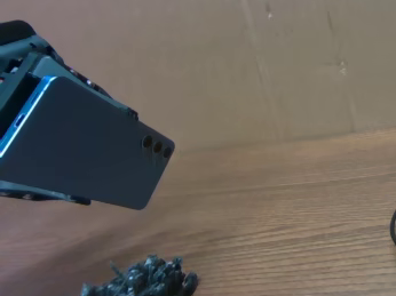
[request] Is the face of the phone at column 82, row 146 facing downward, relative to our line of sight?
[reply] Yes.
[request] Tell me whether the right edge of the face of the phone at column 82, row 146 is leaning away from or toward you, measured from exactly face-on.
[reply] Away.
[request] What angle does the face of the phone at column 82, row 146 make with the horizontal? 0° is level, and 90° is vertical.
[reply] 69°.
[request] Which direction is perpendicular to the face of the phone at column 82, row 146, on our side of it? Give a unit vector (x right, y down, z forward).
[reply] (0.82, 0.26, -0.52)
